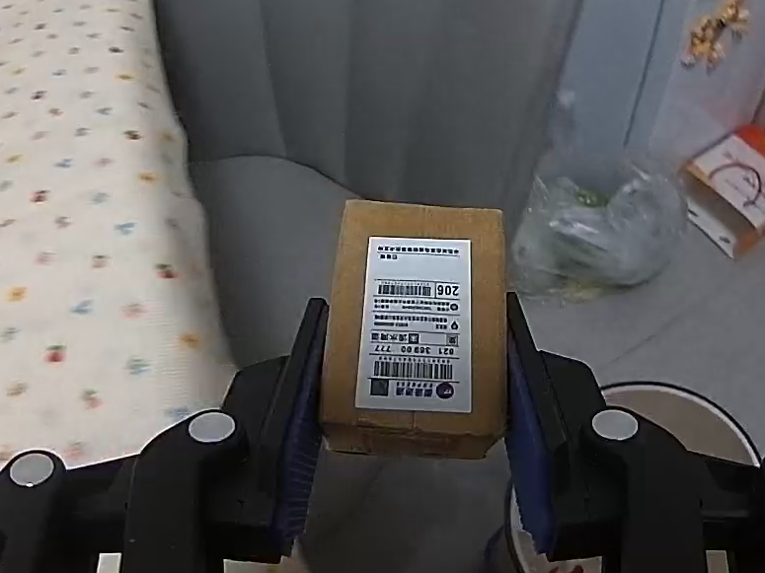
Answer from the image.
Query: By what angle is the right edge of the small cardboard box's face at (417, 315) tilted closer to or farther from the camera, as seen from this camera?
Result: Farther by 3°.
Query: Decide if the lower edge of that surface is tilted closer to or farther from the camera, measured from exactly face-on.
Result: Closer.
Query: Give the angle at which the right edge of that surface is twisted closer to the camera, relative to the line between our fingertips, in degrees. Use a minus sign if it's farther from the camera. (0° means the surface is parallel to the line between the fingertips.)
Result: -1
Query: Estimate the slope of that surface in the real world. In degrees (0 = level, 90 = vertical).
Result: 9°.
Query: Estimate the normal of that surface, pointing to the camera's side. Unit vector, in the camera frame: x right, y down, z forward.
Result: (0.00, -0.43, -0.90)
